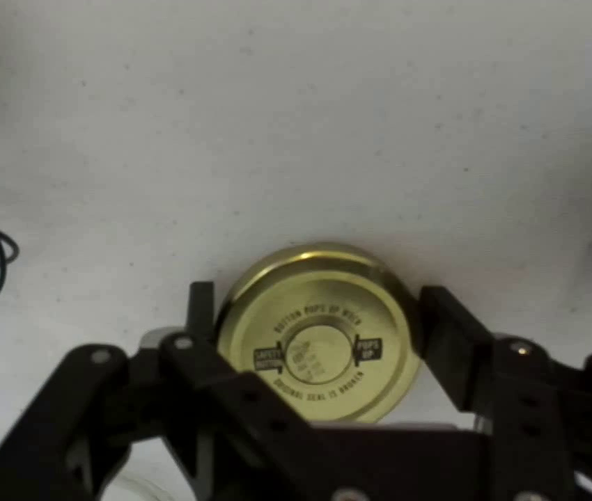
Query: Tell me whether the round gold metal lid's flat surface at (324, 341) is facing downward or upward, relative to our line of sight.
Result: Downward
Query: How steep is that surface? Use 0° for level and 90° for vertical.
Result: 2 degrees
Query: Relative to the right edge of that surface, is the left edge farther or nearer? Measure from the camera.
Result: Nearer
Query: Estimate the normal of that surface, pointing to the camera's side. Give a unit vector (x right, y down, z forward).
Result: x=0.09, y=0.35, z=-0.93
